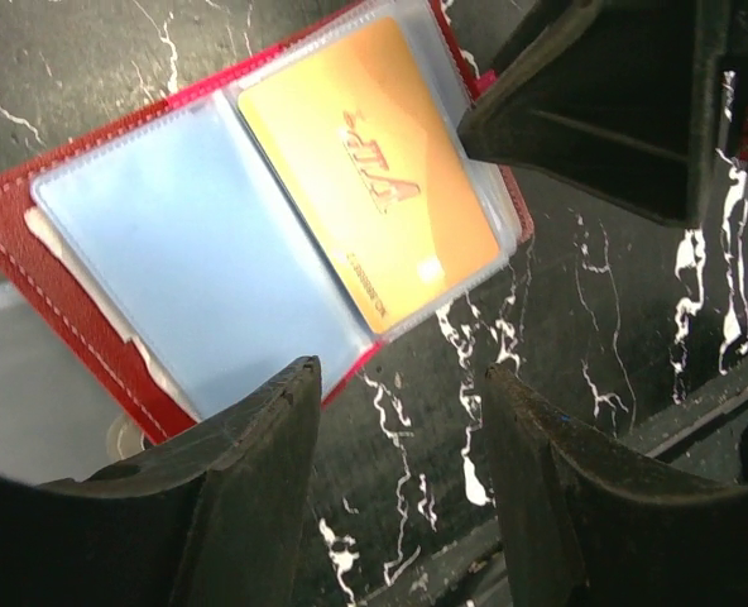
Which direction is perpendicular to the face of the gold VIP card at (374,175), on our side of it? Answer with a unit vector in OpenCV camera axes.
x=0.34, y=0.18, z=-0.92
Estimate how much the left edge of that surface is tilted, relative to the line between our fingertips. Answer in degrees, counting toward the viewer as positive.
23
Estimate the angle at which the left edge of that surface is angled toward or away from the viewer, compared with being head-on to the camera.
Toward the viewer by 20°
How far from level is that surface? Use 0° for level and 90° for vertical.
4°
